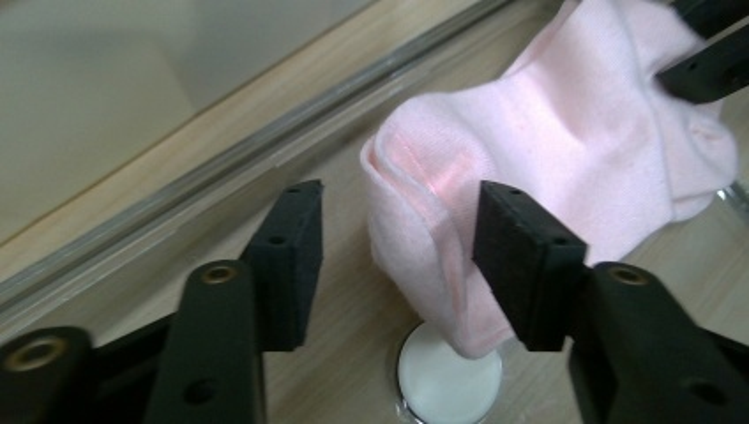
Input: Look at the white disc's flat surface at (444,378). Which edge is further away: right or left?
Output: Right
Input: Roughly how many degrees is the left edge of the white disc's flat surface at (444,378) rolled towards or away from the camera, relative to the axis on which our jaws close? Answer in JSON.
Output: {"direction": "towards", "degrees": 7}
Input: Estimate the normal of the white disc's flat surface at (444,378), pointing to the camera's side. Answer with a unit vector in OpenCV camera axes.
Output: x=0.13, y=-0.23, z=-0.96
